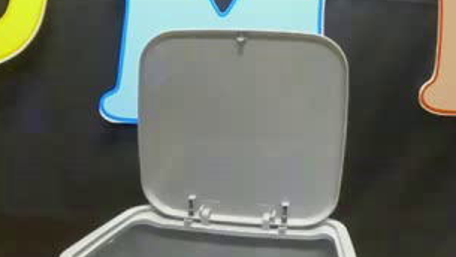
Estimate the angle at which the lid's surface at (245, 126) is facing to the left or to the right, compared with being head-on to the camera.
to the left by 7 degrees
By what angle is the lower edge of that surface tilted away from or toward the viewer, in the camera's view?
away from the viewer by 13 degrees
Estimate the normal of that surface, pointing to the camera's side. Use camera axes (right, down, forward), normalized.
(-0.15, 0.23, -0.96)
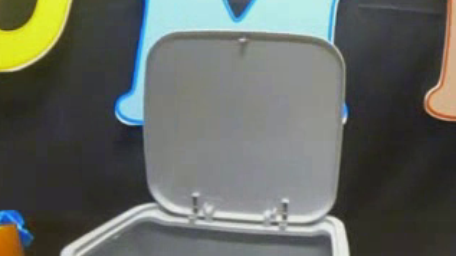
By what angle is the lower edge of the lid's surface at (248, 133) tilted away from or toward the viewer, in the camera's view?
away from the viewer by 12 degrees
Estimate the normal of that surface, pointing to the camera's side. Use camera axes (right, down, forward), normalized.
(-0.21, 0.20, -0.96)
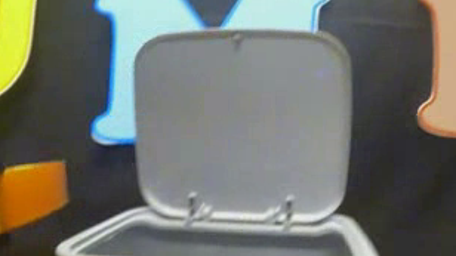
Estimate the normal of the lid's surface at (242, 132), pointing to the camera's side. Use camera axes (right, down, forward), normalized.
(-0.12, 0.09, -0.99)
